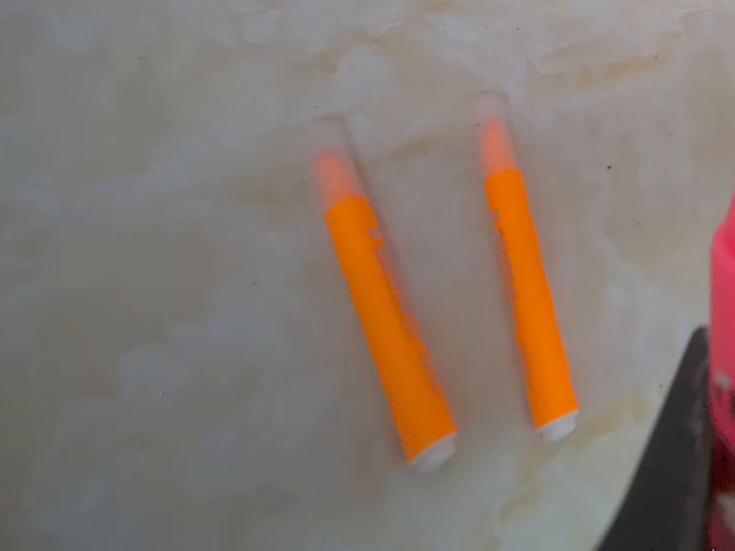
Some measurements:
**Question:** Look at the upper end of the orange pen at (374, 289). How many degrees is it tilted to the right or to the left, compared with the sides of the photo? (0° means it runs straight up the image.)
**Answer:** 19 deg left.

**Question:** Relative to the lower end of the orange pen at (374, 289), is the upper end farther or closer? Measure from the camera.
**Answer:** Farther.

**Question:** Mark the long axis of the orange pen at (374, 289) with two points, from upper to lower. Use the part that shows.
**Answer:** (316, 121) and (436, 467)

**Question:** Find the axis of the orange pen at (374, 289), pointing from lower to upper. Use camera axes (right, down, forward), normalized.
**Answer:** x=-0.36, y=-0.87, z=0.34

